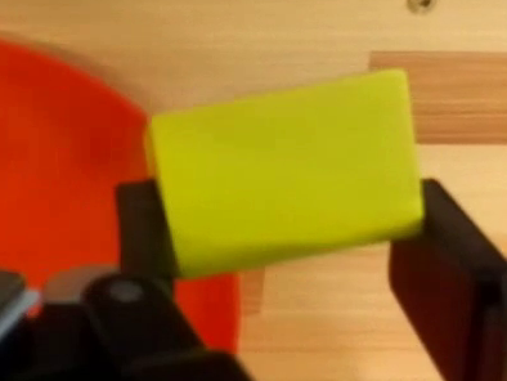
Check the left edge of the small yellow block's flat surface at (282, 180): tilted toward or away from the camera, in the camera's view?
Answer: toward
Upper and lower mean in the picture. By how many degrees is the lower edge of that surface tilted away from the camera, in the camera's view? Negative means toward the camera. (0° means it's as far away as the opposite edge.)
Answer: -6
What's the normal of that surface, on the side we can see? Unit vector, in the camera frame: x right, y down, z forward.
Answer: [0.16, -0.09, -0.98]
